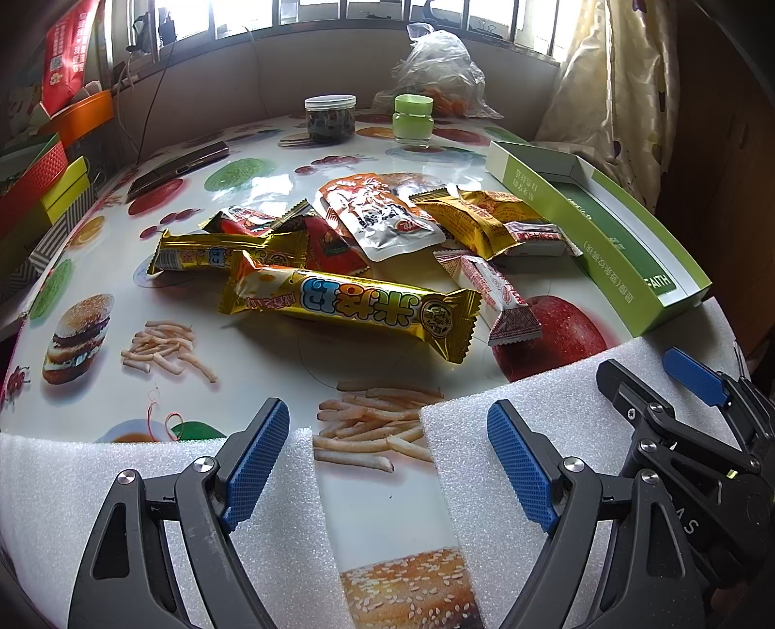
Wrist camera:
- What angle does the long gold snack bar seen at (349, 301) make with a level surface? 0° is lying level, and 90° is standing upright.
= 1°.
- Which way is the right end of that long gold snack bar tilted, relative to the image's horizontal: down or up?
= Down.
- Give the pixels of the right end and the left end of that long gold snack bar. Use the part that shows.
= (475, 325) and (223, 279)
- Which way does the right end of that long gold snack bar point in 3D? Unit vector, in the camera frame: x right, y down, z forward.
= (0.98, 0.19, -0.06)
